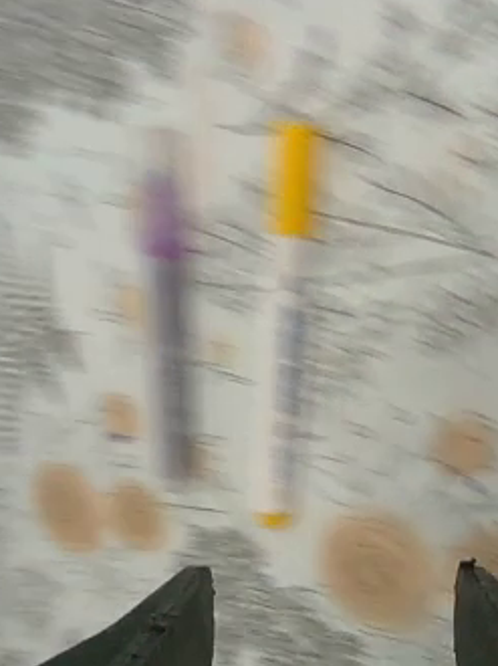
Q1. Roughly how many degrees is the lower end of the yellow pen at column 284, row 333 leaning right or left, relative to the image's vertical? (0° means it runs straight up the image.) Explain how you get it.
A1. Ends: lower column 271, row 528; upper column 298, row 123
Result: 4° left.

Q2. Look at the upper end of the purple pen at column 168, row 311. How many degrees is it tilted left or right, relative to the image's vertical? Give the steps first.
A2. Ends: upper column 159, row 129; lower column 177, row 479
Result: 3° left.

